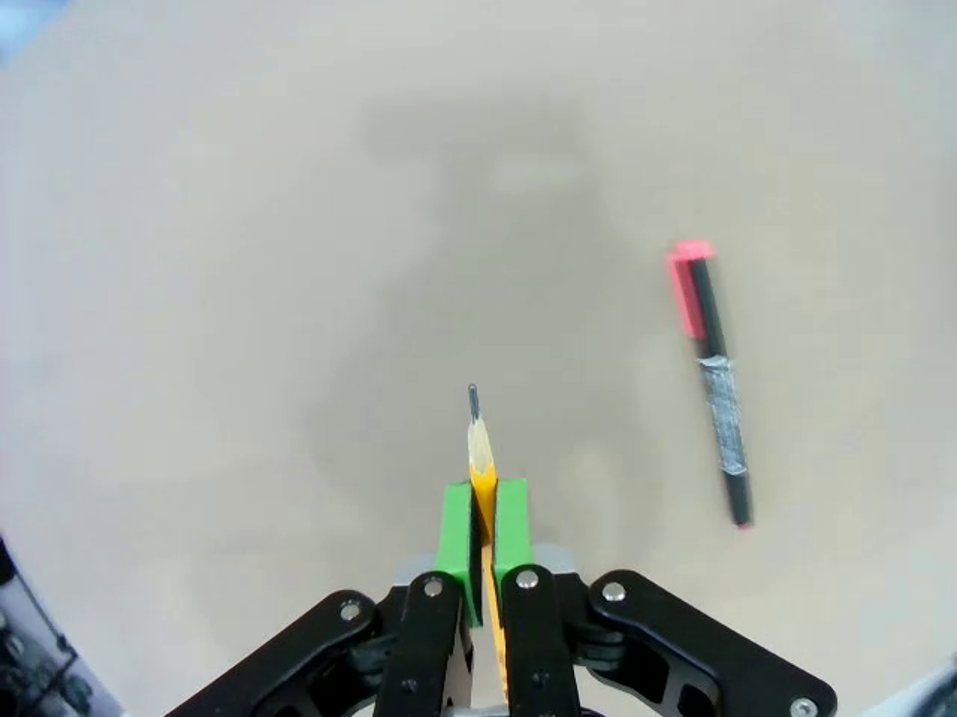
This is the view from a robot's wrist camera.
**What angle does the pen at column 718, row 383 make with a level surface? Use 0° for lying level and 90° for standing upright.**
1°.

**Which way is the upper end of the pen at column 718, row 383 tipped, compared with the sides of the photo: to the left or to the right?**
To the left.

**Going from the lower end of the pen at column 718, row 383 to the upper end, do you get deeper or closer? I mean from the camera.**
Closer.

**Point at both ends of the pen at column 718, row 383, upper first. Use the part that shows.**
column 680, row 242 and column 746, row 527

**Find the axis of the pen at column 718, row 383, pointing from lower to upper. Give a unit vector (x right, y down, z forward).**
(-0.35, -0.91, -0.22)

